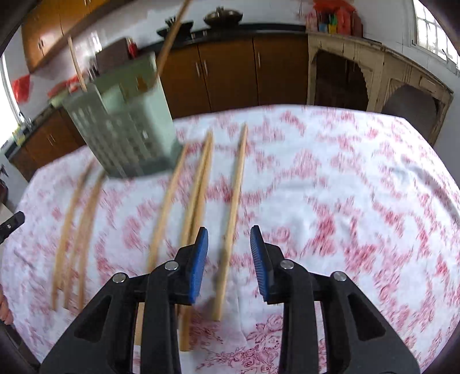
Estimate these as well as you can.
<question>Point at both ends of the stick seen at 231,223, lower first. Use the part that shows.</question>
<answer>215,320 and 246,124</answer>
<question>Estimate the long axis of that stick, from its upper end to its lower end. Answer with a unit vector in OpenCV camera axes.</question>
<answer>[-0.14, 0.76, -0.63]</answer>
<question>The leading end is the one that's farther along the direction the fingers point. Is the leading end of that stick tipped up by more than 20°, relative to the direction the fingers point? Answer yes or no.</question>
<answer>yes</answer>
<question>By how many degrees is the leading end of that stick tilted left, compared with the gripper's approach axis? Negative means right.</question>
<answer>-10</answer>
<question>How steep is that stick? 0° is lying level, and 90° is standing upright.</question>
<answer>0°</answer>
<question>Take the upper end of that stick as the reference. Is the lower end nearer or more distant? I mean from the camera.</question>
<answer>nearer</answer>
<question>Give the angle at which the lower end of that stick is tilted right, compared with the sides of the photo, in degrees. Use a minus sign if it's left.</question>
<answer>-9</answer>
